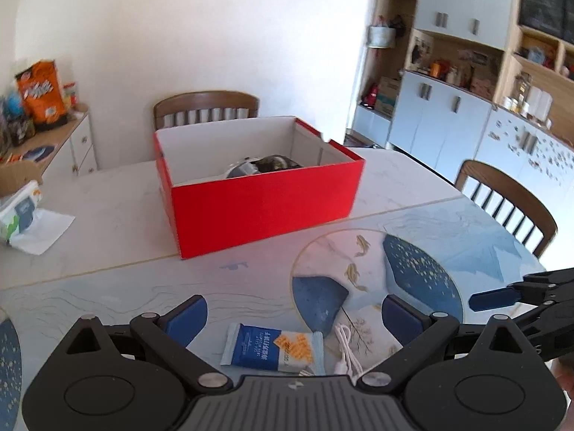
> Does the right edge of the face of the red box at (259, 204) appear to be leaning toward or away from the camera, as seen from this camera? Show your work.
Normal (right, down, forward): x=0.46, y=0.60, z=-0.65
Result: Away from the camera.
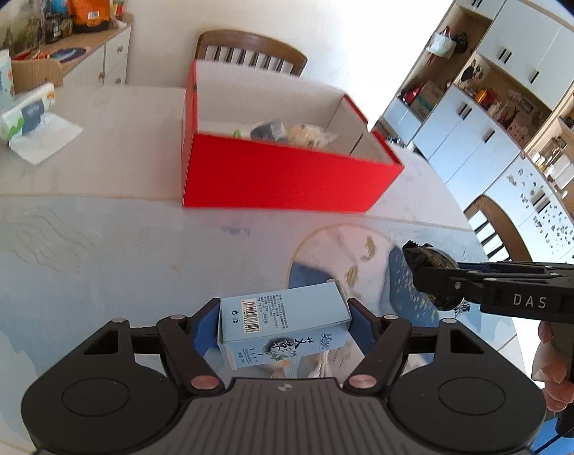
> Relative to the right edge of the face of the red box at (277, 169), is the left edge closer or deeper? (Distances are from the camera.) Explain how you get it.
Normal (right, down, forward): x=0.23, y=0.84, z=-0.49
Result: Closer.
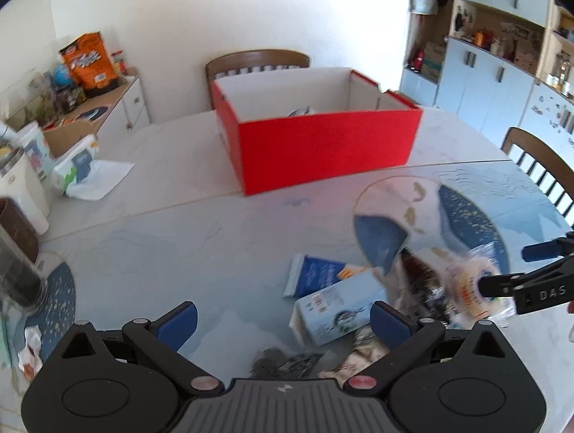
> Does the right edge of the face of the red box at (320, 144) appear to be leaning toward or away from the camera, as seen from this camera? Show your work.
Normal (right, down, forward): x=0.34, y=0.71, z=-0.61
Result: Away from the camera.
